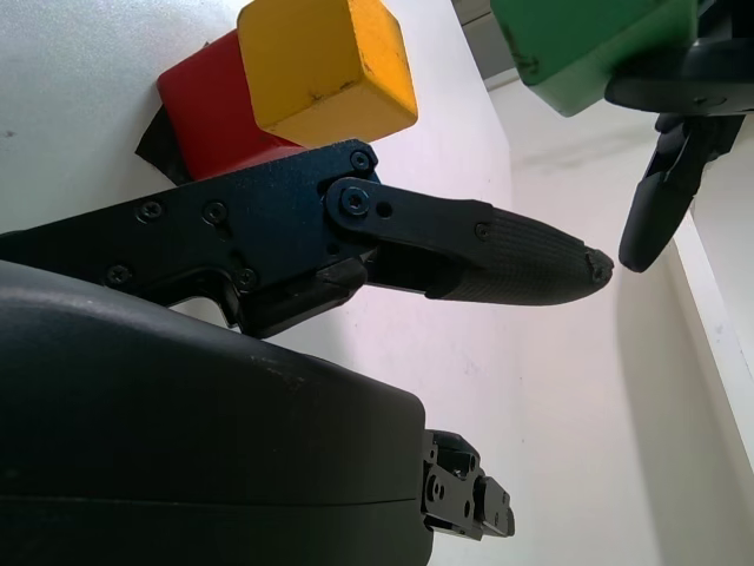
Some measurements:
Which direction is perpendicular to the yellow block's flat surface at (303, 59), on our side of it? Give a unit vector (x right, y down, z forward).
(-0.43, 0.03, -0.90)
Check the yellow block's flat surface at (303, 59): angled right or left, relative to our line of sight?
left
